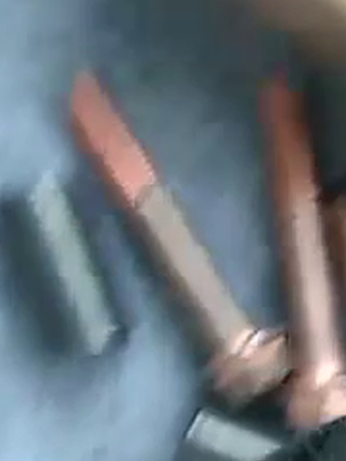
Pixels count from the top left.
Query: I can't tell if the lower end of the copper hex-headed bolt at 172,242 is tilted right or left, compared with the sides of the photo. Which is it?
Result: Right
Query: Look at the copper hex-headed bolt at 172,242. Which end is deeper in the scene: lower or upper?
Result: The upper end
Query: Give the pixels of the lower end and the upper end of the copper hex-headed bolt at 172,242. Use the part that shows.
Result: 266,391 and 69,79
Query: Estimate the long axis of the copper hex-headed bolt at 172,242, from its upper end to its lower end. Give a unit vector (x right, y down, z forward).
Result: x=0.50, y=0.84, z=-0.22
